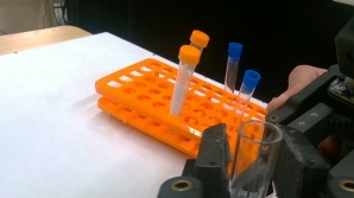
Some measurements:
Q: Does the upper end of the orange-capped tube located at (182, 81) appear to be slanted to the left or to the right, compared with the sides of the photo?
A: Right.
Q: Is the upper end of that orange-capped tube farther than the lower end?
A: No.
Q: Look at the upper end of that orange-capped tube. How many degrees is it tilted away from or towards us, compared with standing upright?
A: Towards by 3 degrees.
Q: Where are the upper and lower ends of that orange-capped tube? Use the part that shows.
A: (192, 46) and (174, 115)
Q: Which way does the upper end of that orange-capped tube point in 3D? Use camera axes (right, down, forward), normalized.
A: [0.21, -0.80, -0.56]
